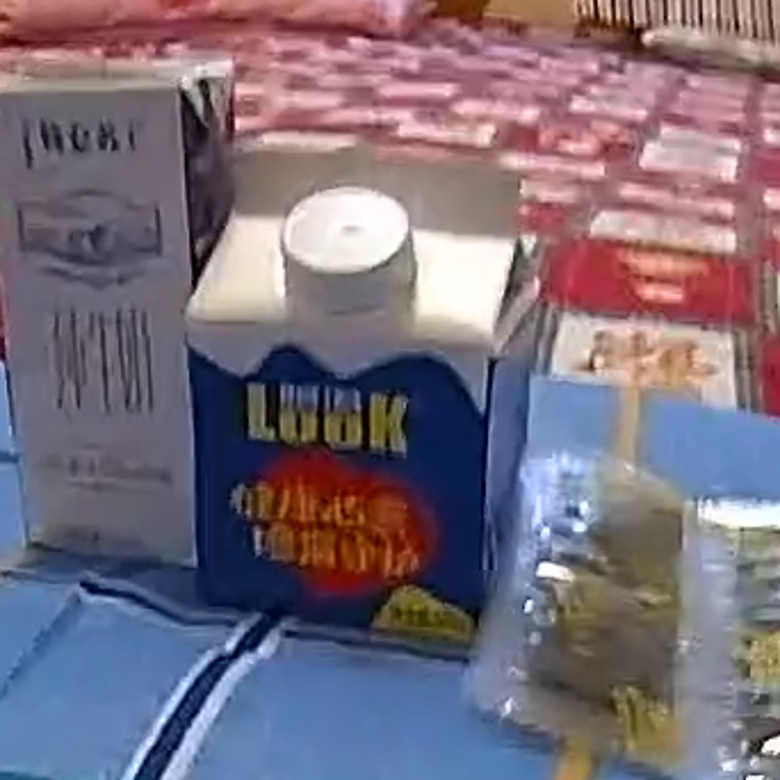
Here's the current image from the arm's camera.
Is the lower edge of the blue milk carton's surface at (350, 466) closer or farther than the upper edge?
farther
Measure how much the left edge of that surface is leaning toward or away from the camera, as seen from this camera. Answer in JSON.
{"direction": "away", "degrees": 16}
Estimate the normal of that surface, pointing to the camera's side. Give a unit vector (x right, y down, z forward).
[-0.23, 0.27, -0.93]
